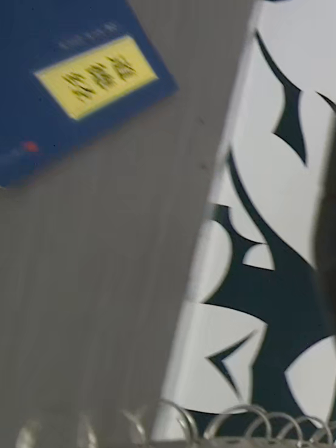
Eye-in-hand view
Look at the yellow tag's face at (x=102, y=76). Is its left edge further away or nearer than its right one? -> nearer
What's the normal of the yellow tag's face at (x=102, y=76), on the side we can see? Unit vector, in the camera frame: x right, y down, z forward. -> [0.66, 0.01, -0.75]
